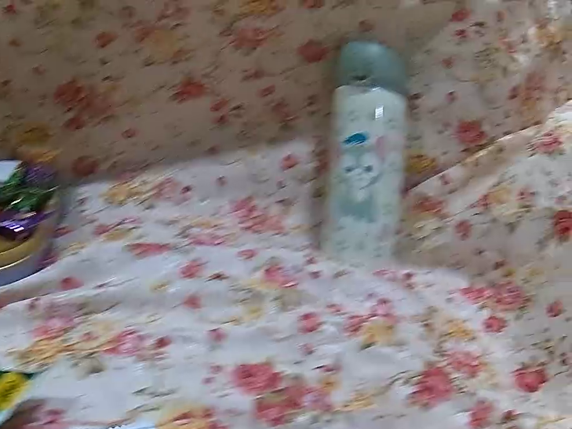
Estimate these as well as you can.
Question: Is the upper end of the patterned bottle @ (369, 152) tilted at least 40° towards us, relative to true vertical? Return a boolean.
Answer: false

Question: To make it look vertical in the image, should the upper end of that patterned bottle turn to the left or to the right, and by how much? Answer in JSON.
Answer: {"turn": "left", "degrees": 4}

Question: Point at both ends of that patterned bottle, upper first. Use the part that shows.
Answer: (371, 41) and (355, 263)

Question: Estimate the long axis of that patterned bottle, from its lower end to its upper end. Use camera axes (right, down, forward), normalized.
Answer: [0.14, -0.99, -0.07]

